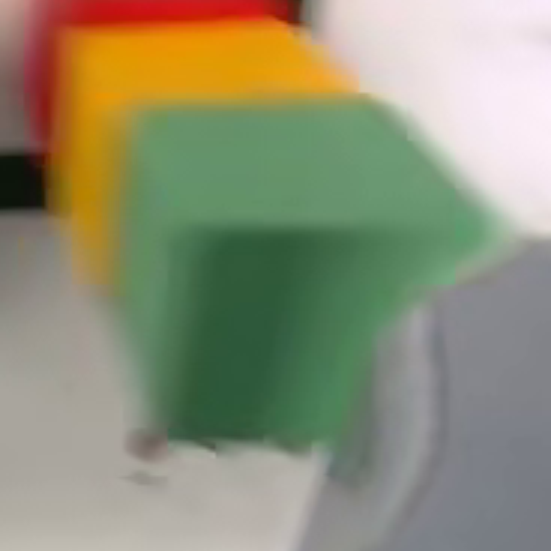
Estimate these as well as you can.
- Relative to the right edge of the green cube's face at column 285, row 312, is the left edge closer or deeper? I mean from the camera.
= Closer.
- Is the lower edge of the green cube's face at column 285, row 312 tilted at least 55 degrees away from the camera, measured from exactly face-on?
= Nope.
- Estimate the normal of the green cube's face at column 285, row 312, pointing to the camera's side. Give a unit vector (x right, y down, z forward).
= (0.25, 0.52, -0.81)
